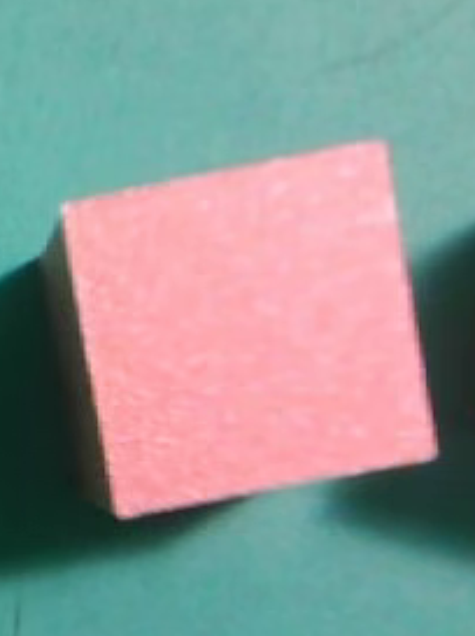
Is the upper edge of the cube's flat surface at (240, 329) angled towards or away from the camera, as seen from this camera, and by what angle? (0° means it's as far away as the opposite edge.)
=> 4° away.
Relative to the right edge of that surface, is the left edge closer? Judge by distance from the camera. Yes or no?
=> Yes.
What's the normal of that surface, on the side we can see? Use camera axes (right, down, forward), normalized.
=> [0.22, -0.08, -0.97]
